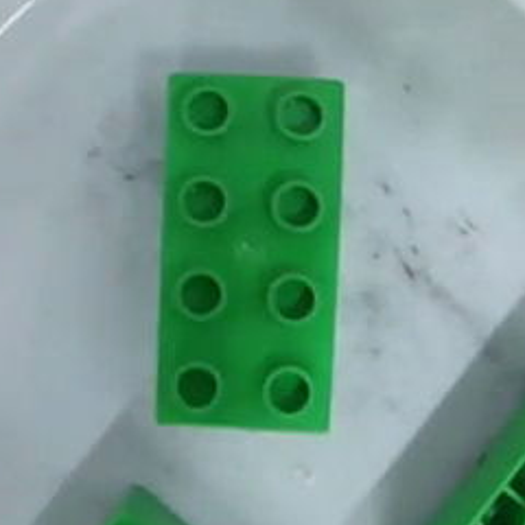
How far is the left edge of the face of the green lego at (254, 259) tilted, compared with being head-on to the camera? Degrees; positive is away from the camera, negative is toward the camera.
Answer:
0
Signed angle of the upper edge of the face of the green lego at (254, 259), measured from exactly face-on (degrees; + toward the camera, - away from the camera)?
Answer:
0
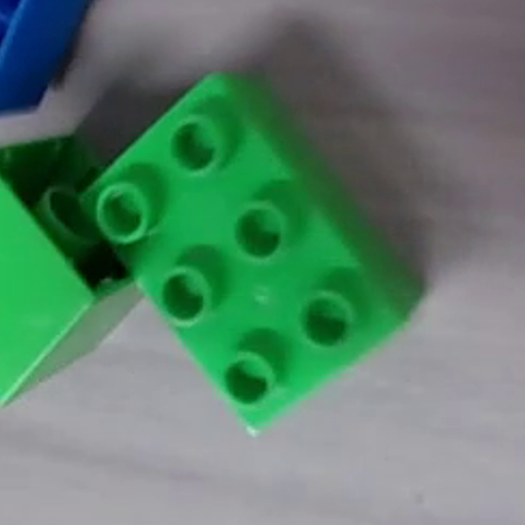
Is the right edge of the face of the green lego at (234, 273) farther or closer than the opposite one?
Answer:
Closer
